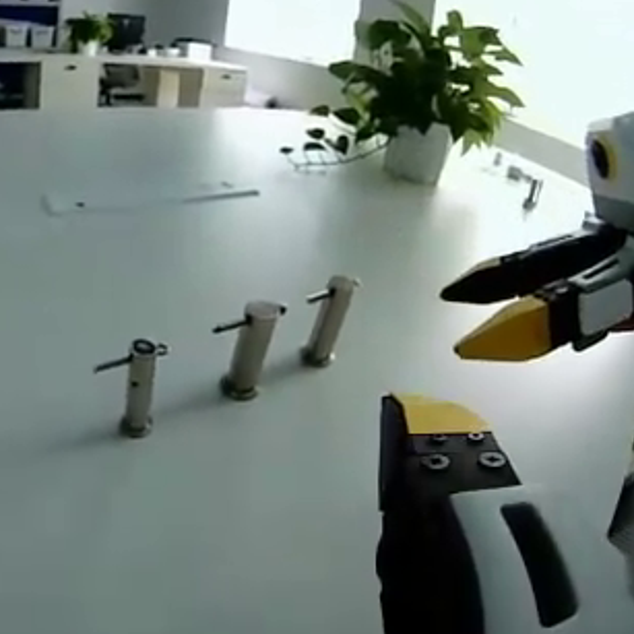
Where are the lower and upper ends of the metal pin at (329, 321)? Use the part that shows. (313, 366) and (343, 275)
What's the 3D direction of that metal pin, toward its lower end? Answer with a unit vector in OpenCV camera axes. (-0.25, 0.83, 0.50)
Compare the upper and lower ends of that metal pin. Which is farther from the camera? the lower end
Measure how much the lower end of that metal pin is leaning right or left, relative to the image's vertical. left by 18°
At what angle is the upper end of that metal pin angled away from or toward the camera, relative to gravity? away from the camera by 3°
